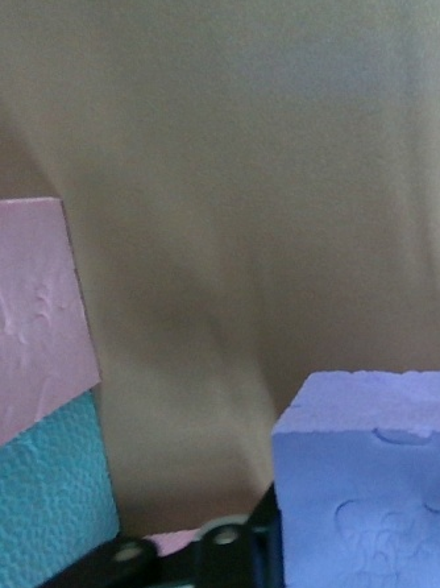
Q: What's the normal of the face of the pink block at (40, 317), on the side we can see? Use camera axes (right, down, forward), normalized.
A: (0.92, -0.07, -0.37)
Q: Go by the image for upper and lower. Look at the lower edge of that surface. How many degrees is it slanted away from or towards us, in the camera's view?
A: towards us by 6 deg
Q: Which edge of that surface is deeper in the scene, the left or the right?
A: the right edge
